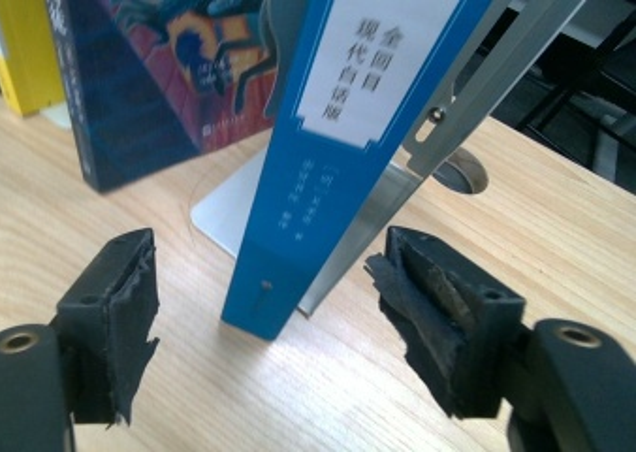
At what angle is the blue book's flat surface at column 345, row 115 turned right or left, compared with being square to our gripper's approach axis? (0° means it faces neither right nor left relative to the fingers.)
Left by 16°.
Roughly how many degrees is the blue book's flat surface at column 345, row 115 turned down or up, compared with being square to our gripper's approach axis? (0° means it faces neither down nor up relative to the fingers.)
Down by 31°.
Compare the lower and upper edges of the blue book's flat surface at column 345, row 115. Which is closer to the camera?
Upper.
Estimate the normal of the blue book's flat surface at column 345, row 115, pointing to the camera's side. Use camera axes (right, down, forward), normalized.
x=-0.10, y=0.73, z=-0.68
